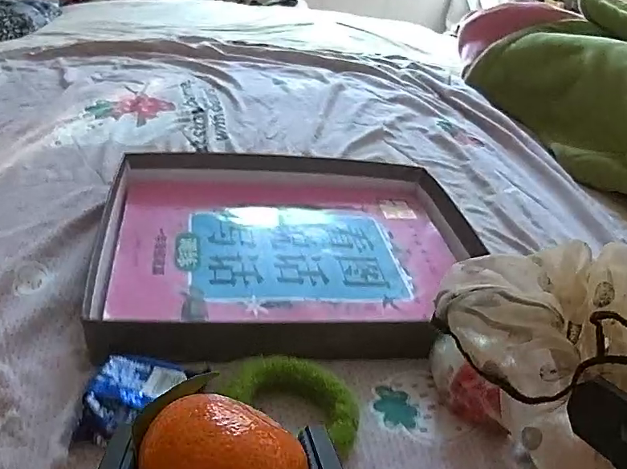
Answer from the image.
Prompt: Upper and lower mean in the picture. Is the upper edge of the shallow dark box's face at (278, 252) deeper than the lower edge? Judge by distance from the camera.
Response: yes

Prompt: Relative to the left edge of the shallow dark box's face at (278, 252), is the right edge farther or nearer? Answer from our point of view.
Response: farther

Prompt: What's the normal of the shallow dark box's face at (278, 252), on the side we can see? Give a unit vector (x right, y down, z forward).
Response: (0.16, -0.82, -0.56)

